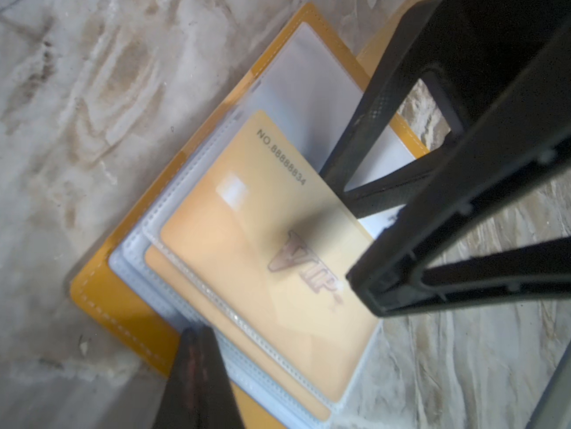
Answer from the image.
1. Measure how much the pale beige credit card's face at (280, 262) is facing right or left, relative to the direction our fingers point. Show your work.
Normal (right, down, forward): [0.59, -0.02, -0.81]
Fingers: [-0.26, -0.54, 0.80]
Result: right by 23 degrees
